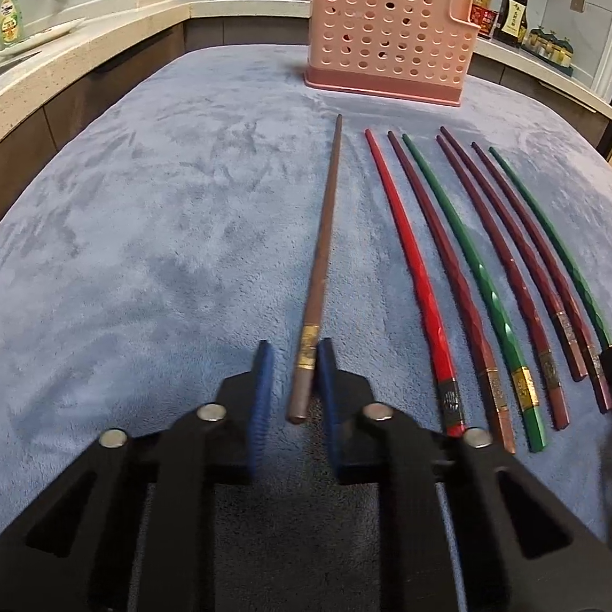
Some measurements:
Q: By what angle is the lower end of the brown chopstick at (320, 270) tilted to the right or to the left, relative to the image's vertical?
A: 8° left
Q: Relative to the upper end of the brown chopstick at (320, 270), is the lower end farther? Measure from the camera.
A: No
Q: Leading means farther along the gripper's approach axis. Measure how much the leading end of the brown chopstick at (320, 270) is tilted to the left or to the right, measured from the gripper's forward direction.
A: 11° right
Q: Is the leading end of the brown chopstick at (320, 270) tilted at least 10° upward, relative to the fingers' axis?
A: Yes
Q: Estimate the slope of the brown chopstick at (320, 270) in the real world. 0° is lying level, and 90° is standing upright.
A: 0°
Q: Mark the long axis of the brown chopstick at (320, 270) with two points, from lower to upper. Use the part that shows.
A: (295, 424) and (340, 114)
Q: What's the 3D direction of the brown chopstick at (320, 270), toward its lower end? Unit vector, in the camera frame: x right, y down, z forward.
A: [-0.14, 0.83, -0.54]
